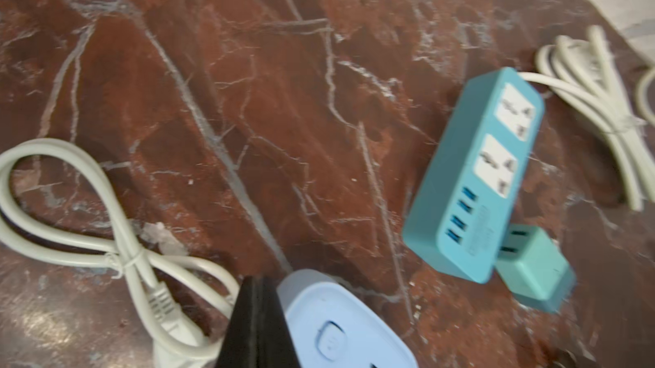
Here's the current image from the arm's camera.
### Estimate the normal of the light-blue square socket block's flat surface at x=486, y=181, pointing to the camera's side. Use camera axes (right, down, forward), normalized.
x=0.48, y=-0.03, z=-0.88

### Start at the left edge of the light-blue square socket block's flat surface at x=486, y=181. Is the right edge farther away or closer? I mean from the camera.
Farther away

